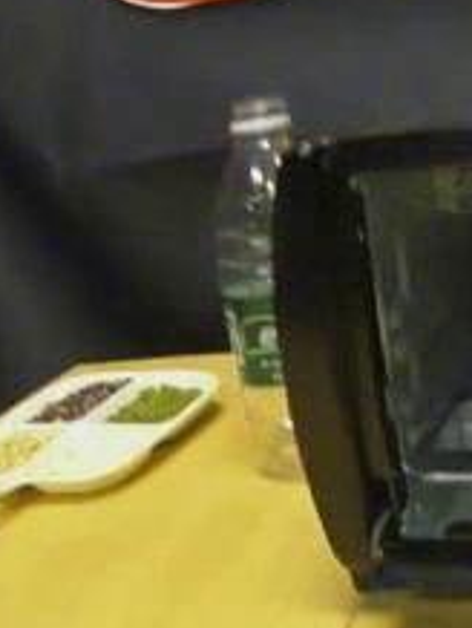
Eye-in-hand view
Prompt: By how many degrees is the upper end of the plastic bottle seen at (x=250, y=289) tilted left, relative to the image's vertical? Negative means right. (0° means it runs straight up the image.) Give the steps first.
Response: Ends: upper (x=249, y=99); lower (x=271, y=479)
Result: 3

